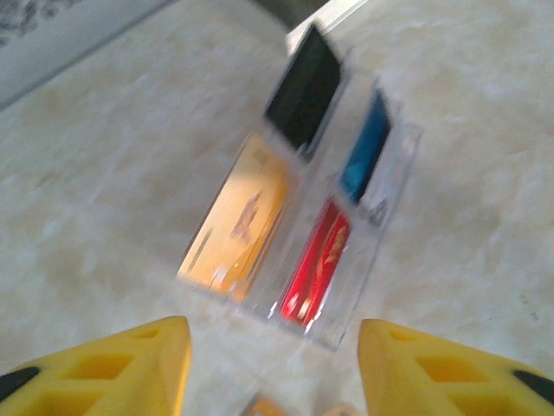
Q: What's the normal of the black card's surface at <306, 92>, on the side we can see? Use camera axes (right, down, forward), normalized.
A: x=0.64, y=0.09, z=-0.76
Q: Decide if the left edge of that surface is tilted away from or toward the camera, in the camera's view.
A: Toward the camera
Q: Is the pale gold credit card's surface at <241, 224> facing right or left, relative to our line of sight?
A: Right
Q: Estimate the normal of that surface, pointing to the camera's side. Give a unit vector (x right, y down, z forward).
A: x=0.70, y=0.11, z=-0.71
